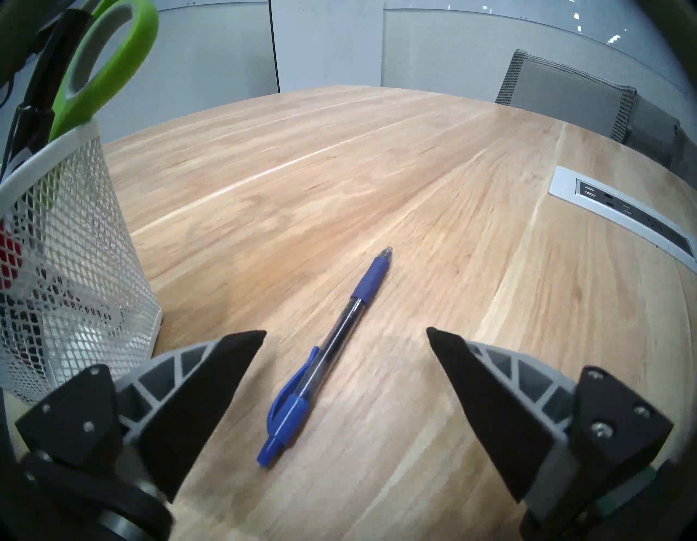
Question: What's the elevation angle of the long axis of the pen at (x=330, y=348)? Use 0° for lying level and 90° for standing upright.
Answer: 0°

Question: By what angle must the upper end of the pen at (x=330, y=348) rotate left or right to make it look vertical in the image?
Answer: turn it 32° left

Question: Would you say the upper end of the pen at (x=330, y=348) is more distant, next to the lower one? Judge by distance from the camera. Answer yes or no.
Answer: yes

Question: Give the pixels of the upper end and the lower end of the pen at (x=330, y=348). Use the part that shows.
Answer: (x=392, y=248) and (x=256, y=462)

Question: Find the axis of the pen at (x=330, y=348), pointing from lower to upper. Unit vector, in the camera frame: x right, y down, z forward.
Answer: x=0.46, y=-0.62, z=0.64

